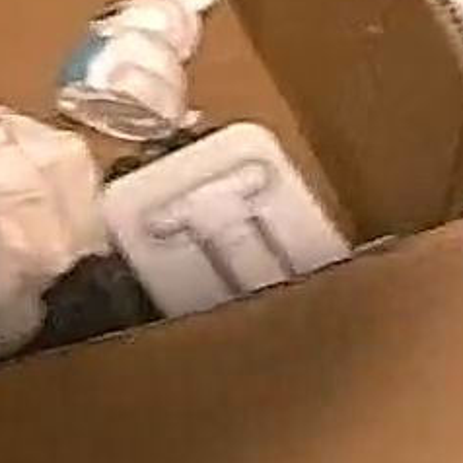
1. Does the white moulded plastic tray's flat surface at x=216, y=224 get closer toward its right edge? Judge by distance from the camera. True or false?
False.
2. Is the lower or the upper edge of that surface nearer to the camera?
The lower edge.
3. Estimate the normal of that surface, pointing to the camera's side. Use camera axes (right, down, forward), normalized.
[0.22, -0.55, -0.80]
